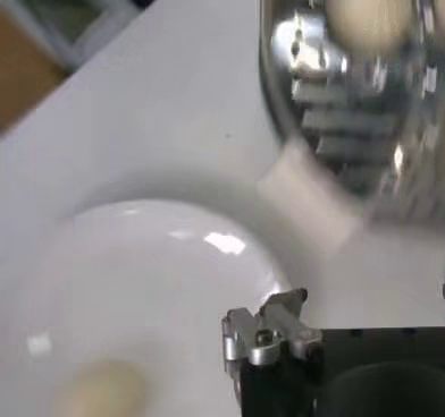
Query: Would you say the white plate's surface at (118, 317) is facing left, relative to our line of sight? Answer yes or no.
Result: yes
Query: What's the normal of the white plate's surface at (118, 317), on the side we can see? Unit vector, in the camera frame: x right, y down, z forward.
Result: x=-0.11, y=0.06, z=-0.99
